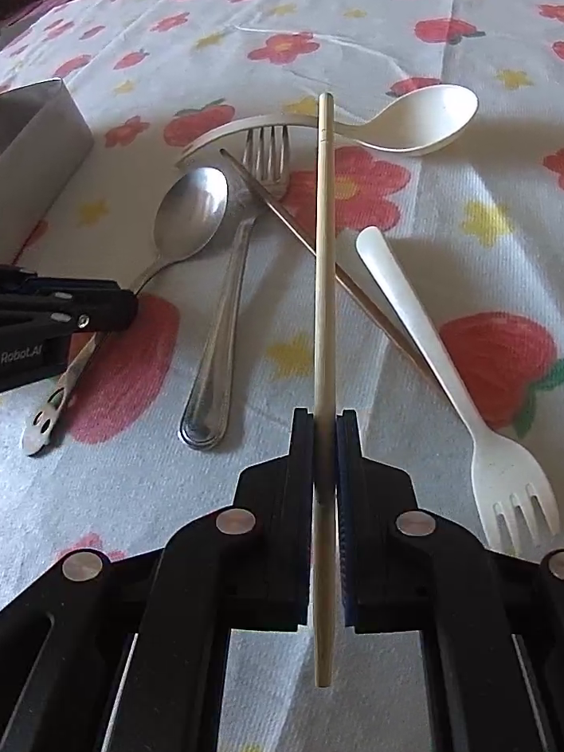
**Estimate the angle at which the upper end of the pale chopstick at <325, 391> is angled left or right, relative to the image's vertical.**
0 degrees

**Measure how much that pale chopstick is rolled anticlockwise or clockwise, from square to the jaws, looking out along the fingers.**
0 degrees

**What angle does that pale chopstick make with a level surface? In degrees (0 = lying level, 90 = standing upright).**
9 degrees

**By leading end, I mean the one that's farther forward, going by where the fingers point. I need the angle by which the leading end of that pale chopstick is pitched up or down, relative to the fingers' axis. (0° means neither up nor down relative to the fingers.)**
50 degrees up

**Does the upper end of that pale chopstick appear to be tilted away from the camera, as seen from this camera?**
Yes

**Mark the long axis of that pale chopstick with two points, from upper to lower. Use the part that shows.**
<326, 92> and <323, 687>

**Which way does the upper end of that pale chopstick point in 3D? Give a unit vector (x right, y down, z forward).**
(0.04, -0.96, 0.29)

